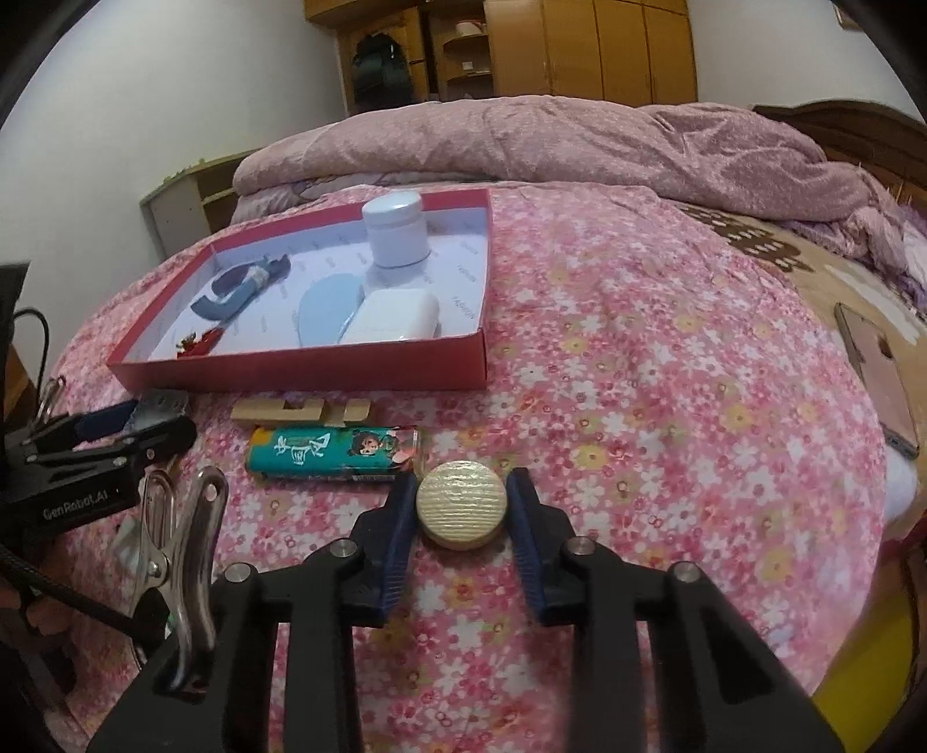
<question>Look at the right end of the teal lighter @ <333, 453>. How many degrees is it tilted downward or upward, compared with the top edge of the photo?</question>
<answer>0°.</answer>
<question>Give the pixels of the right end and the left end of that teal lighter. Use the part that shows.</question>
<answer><420, 451> and <246, 453></answer>
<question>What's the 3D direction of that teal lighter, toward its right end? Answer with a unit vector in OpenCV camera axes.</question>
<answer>[1.00, -0.07, -0.07]</answer>
